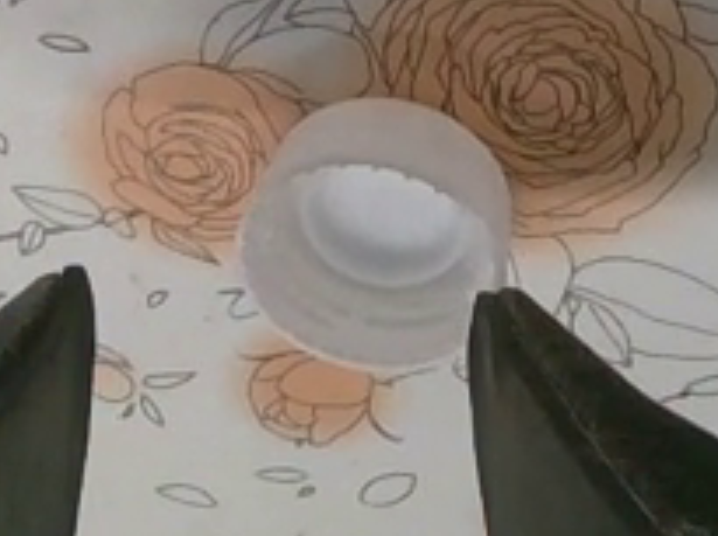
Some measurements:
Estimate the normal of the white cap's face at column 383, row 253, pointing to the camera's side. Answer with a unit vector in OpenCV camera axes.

x=-0.05, y=0.31, z=-0.95

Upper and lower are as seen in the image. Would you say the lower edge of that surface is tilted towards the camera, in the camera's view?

No

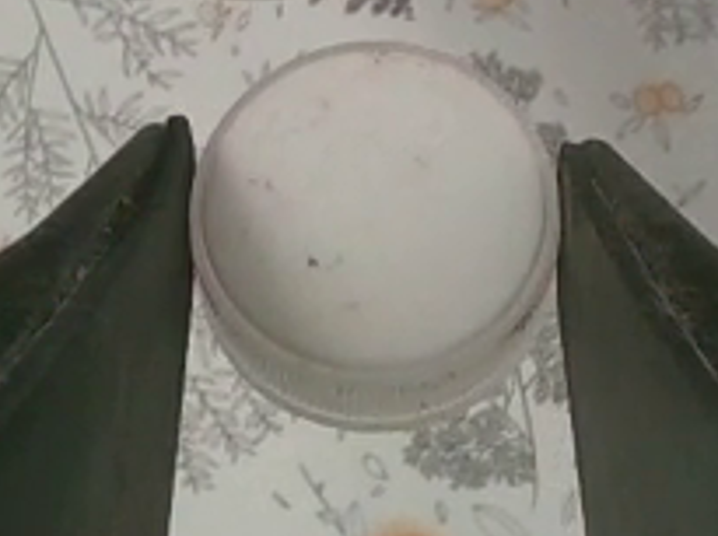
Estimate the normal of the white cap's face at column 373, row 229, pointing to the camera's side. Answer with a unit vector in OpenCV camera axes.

x=0.00, y=0.10, z=-0.99

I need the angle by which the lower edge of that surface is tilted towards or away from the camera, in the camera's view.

Away by 4°

